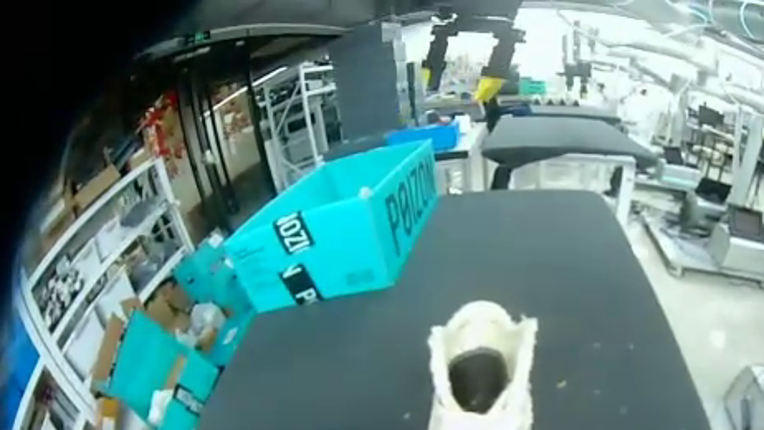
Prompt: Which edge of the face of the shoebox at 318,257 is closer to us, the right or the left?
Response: right

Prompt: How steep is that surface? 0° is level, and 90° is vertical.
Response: 90 degrees

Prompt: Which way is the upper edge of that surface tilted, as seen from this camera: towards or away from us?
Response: towards

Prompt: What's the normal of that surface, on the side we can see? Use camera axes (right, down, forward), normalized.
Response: [-0.23, 0.39, -0.89]

